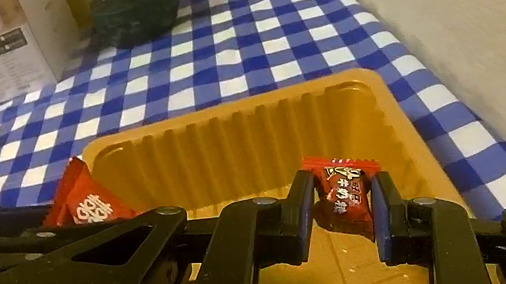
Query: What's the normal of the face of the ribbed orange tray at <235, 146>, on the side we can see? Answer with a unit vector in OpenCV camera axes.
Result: (0.05, 0.41, -0.91)
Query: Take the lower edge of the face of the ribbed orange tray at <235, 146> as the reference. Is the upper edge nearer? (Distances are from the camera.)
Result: yep
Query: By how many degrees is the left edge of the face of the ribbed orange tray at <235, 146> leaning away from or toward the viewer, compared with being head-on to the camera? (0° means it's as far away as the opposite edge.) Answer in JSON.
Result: {"direction": "toward", "degrees": 1}
